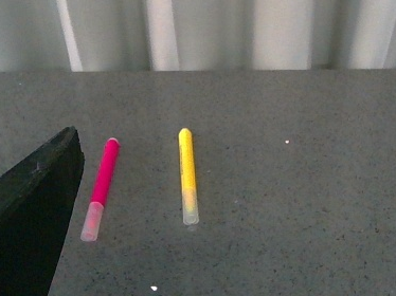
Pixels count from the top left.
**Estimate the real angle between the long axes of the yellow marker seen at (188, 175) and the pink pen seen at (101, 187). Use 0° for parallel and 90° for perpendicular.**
5 degrees.

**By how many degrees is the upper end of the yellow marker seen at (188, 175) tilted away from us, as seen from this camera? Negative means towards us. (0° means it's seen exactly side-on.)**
41

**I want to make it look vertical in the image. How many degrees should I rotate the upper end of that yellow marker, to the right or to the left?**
Turn it 4 degrees right.

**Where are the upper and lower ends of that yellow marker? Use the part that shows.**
(185, 128) and (191, 224)

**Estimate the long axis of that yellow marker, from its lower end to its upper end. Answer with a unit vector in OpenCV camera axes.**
(-0.07, -0.72, 0.69)

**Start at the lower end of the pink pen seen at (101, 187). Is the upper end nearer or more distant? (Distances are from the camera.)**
More distant.

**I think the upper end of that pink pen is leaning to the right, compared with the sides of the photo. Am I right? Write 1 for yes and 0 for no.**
1

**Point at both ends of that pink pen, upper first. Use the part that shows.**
(114, 138) and (87, 241)

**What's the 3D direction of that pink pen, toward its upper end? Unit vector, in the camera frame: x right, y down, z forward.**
(0.02, -0.71, 0.70)

